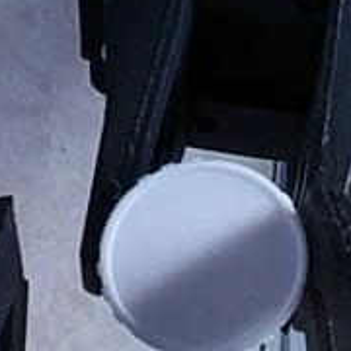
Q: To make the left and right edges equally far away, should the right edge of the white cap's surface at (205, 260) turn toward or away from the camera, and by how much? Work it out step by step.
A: Normal (right, down, forward): [0.00, -0.12, -0.99]
Result: Turn it 3° toward the camera.
